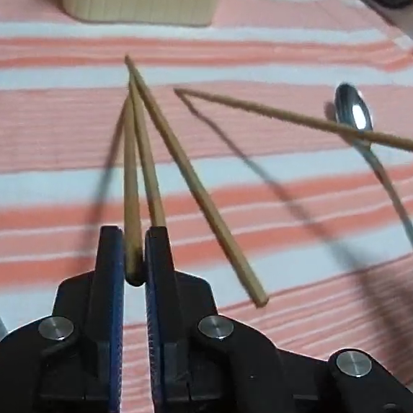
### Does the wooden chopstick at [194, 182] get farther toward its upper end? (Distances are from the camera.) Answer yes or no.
Yes

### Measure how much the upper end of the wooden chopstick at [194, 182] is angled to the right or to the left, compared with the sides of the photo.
Left by 29°

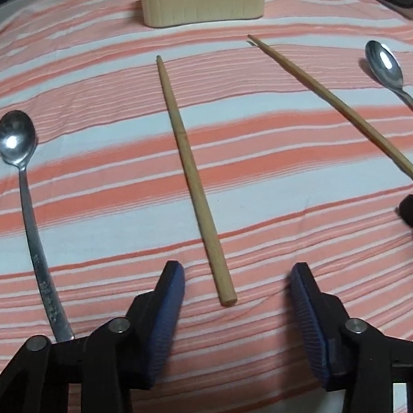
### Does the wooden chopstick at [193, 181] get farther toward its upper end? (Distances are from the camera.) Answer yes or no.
Yes

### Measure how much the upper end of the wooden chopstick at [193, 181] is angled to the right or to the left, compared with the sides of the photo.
Left by 16°

